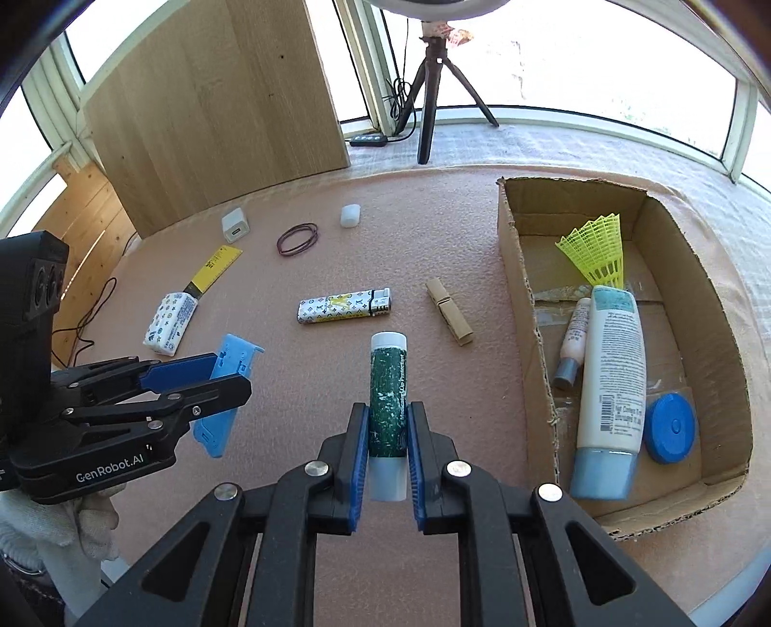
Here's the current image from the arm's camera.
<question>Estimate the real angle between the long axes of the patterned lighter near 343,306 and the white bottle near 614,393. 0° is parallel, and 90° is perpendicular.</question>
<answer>70°</answer>
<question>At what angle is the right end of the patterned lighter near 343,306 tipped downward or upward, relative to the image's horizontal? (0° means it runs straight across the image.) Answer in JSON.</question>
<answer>{"direction": "up", "degrees": 8}</answer>
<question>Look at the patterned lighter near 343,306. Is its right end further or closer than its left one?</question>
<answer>closer</answer>
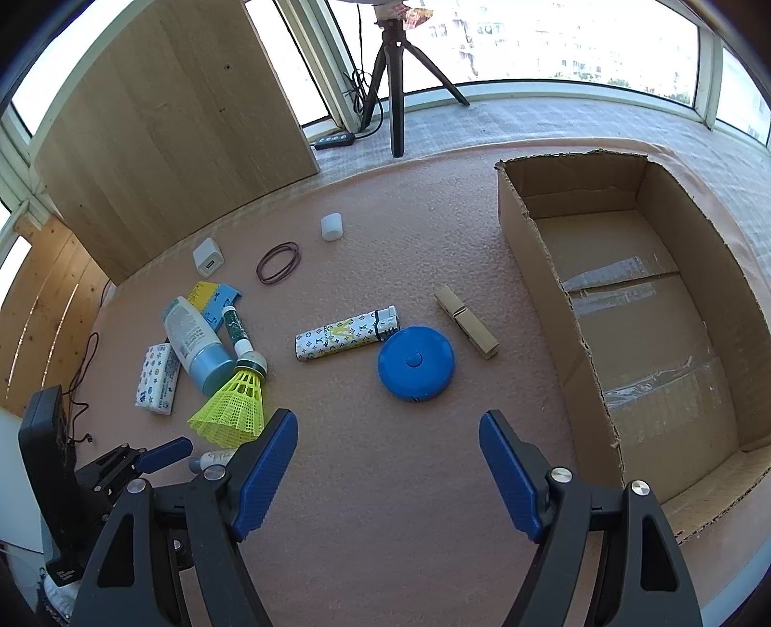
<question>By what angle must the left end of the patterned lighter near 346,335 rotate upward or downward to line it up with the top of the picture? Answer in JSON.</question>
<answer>{"turn": "up", "degrees": 17}</answer>
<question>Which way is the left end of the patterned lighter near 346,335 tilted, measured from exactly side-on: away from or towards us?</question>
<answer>away</answer>
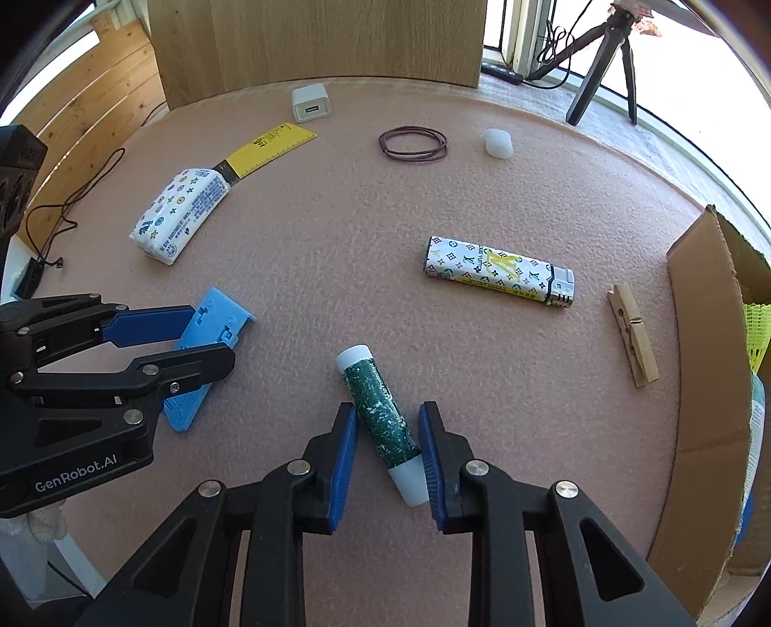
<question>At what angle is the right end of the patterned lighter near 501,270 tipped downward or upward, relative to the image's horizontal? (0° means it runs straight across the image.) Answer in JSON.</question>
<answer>{"direction": "down", "degrees": 17}</answer>
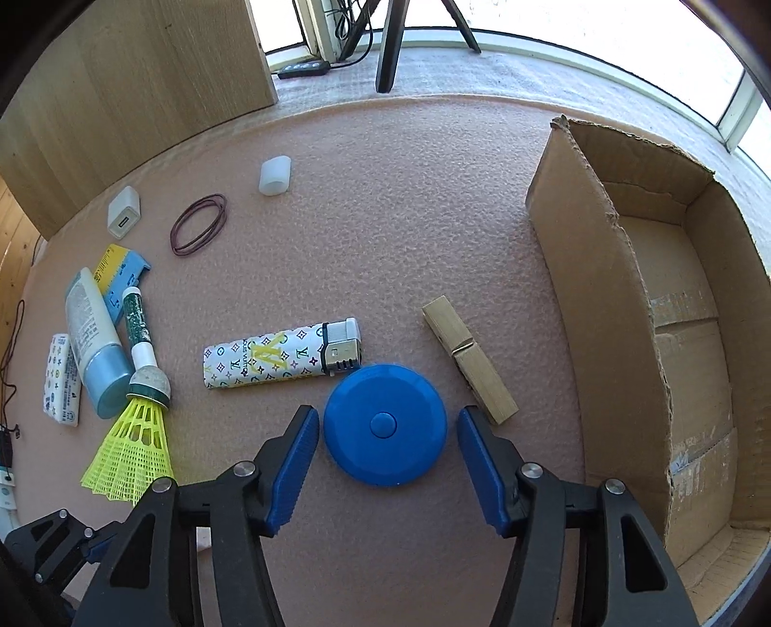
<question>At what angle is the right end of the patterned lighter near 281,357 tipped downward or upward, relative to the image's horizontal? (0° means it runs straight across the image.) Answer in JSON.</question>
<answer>{"direction": "up", "degrees": 11}</answer>
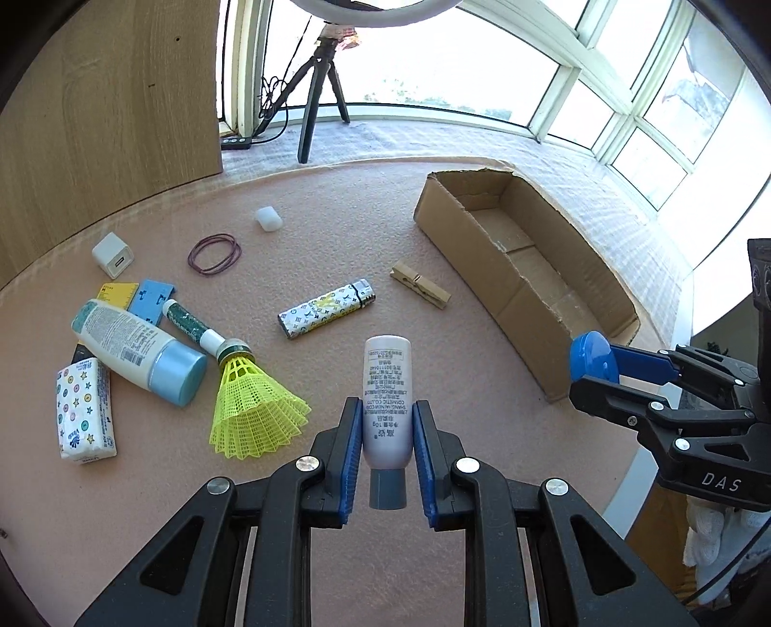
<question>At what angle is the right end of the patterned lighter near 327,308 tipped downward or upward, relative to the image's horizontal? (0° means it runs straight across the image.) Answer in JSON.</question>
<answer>{"direction": "up", "degrees": 25}</answer>
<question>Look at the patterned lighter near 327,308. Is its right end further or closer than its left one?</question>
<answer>further</answer>
